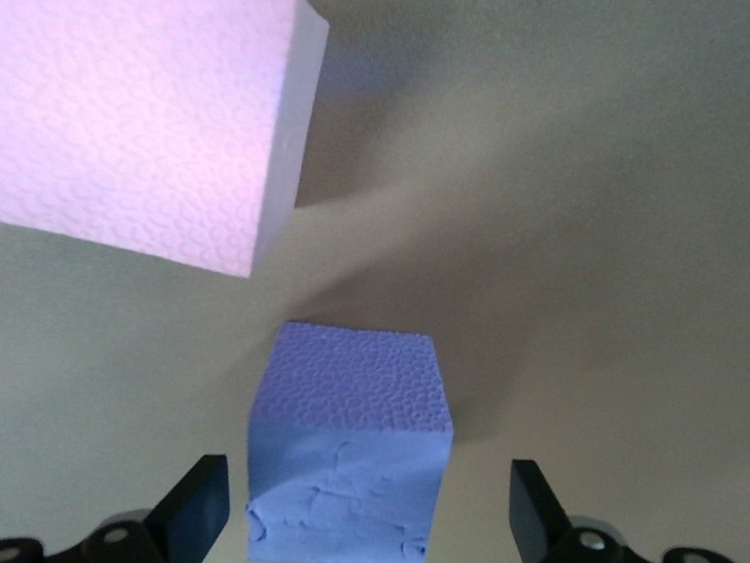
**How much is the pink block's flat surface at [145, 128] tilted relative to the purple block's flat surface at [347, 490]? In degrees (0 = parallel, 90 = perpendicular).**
0 degrees

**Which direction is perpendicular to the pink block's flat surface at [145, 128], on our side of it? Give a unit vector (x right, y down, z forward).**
[0.01, 0.38, -0.92]

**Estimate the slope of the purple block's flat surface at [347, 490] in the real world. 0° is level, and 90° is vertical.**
0 degrees

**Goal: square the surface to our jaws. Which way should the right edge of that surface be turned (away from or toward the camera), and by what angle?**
turn it 3 degrees toward the camera

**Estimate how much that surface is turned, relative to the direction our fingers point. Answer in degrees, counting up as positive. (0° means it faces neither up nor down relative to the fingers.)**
-20

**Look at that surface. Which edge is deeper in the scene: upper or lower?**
the lower edge

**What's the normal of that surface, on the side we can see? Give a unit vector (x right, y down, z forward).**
[0.01, 0.38, -0.92]

